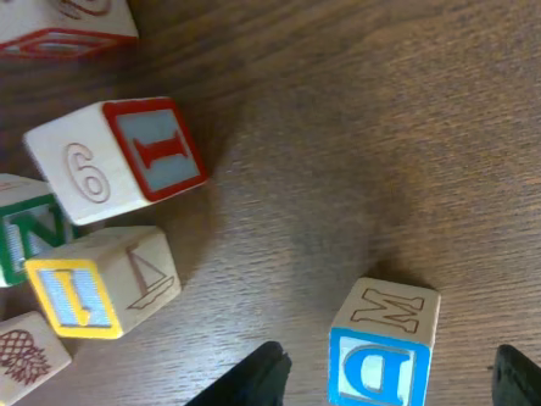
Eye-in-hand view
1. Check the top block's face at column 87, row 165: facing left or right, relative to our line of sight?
Left.
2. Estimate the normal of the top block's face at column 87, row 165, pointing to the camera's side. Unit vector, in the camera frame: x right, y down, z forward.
[-0.45, 0.33, -0.83]
